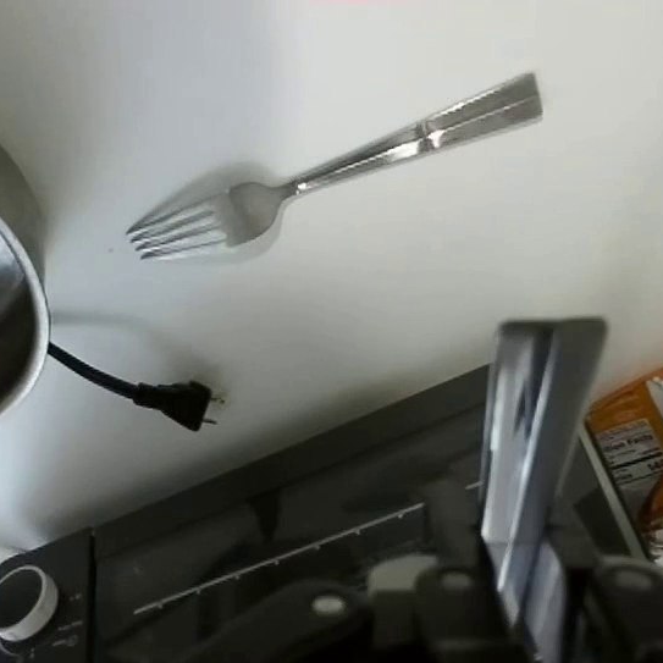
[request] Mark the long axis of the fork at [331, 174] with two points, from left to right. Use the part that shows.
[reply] [135, 253] and [538, 90]
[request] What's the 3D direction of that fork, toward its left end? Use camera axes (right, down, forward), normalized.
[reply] x=-0.93, y=0.36, z=0.05
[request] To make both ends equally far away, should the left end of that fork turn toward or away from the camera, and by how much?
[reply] 0 degrees.
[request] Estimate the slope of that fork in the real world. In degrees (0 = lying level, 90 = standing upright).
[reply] 4 degrees.
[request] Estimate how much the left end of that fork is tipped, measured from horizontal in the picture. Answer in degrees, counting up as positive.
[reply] -22
